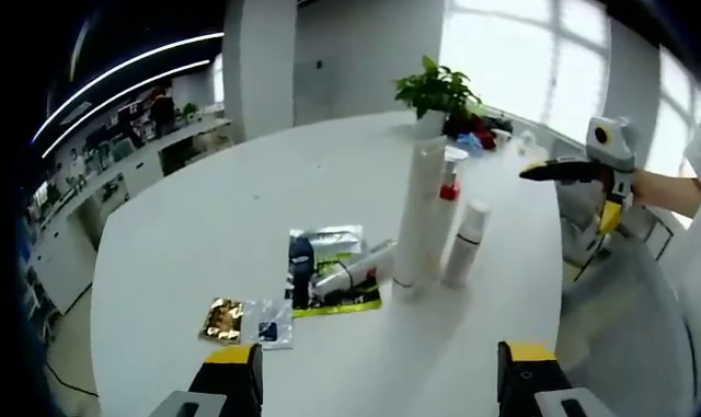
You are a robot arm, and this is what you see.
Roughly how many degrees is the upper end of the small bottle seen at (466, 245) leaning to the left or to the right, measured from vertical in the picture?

right by 20°

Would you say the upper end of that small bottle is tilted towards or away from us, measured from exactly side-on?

towards

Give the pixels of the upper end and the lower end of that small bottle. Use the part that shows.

(480, 203) and (450, 286)

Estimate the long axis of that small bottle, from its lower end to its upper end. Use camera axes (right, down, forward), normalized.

[0.01, -0.88, -0.48]

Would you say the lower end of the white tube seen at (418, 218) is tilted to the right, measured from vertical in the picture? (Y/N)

N

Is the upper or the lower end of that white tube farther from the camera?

lower

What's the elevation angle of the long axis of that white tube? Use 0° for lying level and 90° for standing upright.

89°

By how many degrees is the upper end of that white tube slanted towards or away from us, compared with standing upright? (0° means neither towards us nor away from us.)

towards by 1°

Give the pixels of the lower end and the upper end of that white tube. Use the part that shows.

(402, 300) and (430, 135)

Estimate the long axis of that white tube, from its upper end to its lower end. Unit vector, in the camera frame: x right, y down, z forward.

[0.03, 0.84, 0.53]

